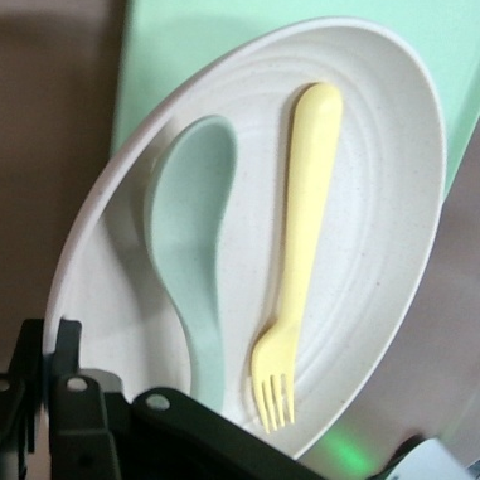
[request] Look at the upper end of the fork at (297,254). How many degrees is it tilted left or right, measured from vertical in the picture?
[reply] right by 10°
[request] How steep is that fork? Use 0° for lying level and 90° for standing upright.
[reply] 5°
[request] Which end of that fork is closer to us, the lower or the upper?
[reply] upper
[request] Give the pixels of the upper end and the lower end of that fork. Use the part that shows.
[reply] (327,83) and (263,431)
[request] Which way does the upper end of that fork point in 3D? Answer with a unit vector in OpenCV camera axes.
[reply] (0.14, -0.91, -0.38)
